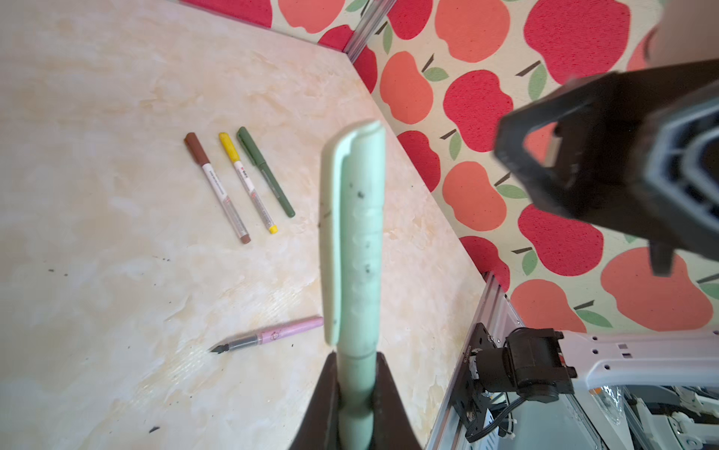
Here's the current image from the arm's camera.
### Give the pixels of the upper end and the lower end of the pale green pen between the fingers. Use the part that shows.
<348, 120> and <357, 449>

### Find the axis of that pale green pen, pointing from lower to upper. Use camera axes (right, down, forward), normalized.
[-0.02, -0.96, -0.26]

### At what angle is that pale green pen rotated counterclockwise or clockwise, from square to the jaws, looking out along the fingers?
CCW by 2 degrees.

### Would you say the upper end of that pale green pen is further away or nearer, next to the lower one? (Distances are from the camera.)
Nearer.

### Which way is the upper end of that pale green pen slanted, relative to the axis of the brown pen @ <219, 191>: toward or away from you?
Toward.

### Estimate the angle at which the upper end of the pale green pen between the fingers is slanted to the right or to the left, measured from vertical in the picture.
Left by 2 degrees.

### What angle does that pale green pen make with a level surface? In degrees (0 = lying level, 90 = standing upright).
35 degrees.

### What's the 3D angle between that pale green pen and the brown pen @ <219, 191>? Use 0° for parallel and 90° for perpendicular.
35 degrees.

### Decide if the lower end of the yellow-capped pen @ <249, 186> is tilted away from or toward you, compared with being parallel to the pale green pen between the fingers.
Toward.

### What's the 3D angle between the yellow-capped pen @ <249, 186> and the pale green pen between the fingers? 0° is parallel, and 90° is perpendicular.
35 degrees.

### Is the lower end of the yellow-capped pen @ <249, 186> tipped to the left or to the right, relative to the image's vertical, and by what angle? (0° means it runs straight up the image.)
Right by 28 degrees.

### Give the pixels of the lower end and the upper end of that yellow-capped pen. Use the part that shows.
<274, 233> and <220, 132>

